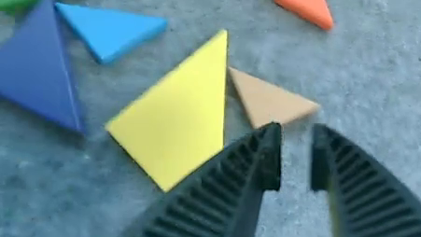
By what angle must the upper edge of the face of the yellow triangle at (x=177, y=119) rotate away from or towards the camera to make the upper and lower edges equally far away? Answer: turn it towards the camera by 11 degrees
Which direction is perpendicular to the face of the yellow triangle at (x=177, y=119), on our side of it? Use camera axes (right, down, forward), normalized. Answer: x=0.01, y=-0.19, z=-0.98
